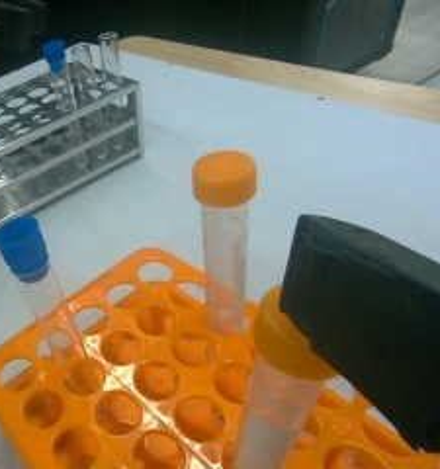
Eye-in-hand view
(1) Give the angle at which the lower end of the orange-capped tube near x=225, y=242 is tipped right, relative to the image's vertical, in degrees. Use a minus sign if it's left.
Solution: 0
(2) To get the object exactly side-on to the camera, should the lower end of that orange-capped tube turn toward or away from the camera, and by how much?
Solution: Turn it 45° toward the camera
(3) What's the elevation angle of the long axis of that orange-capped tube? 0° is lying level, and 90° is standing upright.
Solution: 87°
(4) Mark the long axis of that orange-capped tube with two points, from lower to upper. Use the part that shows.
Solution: x=225, y=335 and x=224, y=151
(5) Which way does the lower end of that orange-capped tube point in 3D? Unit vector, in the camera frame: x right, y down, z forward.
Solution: (0.01, 0.74, 0.67)
